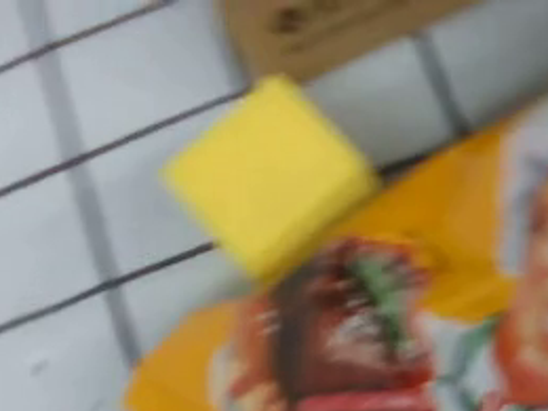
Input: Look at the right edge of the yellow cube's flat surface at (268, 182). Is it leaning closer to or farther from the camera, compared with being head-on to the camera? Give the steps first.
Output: Normal (right, down, forward): (-0.34, -0.53, -0.78)
Result: Closer.
